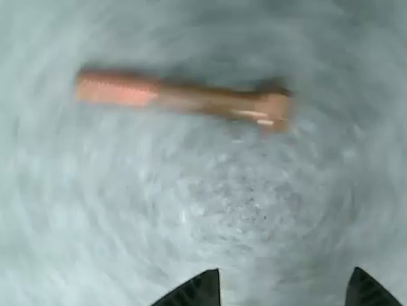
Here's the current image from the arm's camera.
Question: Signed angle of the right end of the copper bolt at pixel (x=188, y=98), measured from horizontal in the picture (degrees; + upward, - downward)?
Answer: -8

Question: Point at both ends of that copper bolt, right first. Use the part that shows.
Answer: (x=289, y=112) and (x=76, y=82)

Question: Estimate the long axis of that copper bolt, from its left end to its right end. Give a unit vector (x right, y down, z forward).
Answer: [0.99, 0.11, 0.02]

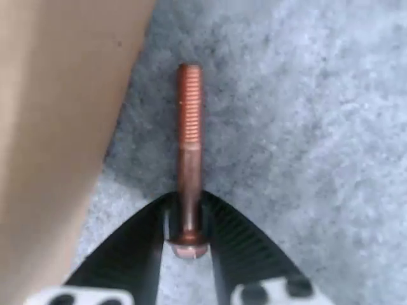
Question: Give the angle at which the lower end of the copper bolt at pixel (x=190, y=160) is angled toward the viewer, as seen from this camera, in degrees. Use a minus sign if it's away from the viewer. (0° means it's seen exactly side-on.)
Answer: -14

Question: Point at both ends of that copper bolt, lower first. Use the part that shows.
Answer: (x=191, y=258) and (x=189, y=64)

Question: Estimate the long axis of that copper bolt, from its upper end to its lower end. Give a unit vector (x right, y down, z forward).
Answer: [0.00, 0.98, 0.20]

